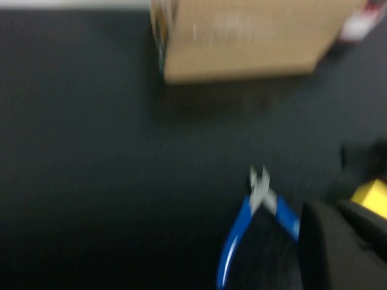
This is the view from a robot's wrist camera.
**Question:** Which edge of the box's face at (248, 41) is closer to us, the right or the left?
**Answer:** left

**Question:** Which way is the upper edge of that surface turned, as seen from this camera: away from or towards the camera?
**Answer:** towards

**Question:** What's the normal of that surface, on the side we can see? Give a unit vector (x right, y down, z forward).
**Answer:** [0.14, 0.93, -0.34]

